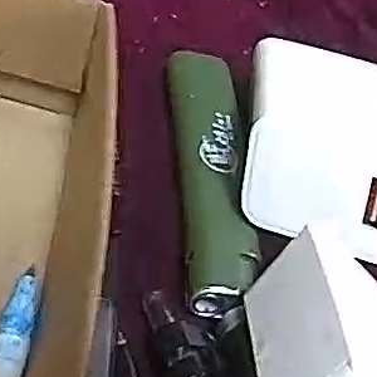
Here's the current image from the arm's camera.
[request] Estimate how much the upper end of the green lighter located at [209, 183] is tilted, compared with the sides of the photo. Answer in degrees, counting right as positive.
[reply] -6
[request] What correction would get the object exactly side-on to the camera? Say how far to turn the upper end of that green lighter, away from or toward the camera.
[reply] Turn it 43° toward the camera.
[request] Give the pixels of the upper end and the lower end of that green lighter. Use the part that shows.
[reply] [189, 49] and [216, 317]
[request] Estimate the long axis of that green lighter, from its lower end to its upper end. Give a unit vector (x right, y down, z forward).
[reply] x=-0.05, y=-0.75, z=0.66
